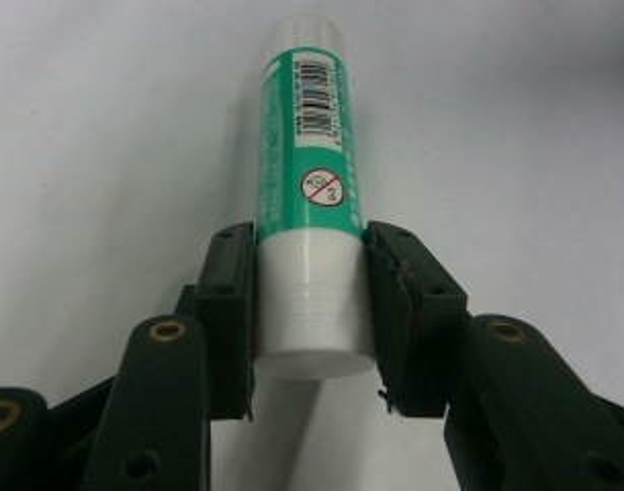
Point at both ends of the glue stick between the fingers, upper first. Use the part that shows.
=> <300, 17> and <317, 379>
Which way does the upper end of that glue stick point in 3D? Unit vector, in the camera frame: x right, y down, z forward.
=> (-0.04, -0.89, 0.46)
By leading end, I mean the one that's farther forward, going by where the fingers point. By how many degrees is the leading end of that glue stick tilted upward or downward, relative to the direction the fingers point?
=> 45° up.
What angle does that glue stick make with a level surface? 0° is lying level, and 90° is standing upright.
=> 1°.
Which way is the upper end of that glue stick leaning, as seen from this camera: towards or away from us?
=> Away.
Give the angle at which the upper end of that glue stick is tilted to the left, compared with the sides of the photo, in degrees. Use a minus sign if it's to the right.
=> 3
